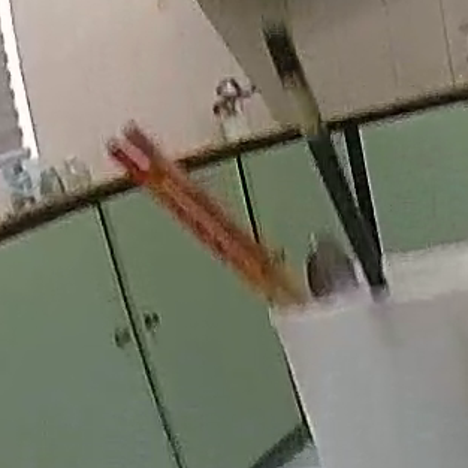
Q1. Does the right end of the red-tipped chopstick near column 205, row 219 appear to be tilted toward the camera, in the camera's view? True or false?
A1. false

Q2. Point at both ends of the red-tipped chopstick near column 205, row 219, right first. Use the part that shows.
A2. column 296, row 304 and column 115, row 136

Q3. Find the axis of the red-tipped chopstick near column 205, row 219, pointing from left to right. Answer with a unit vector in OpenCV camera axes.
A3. x=0.70, y=0.69, z=0.18

